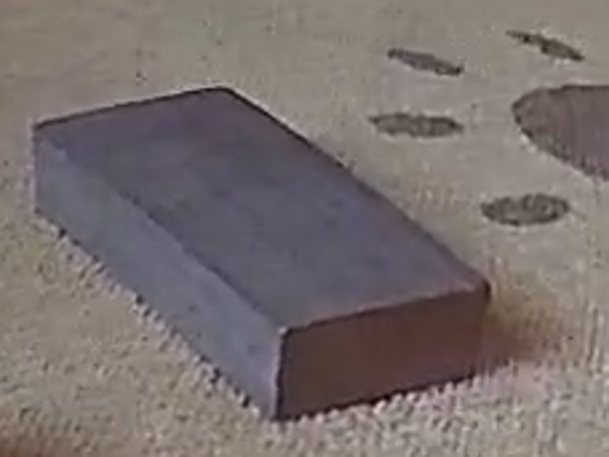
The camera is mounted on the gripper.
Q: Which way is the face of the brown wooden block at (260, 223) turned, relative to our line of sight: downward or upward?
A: up
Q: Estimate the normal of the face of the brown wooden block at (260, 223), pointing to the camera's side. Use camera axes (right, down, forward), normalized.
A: (0.05, -0.85, -0.52)
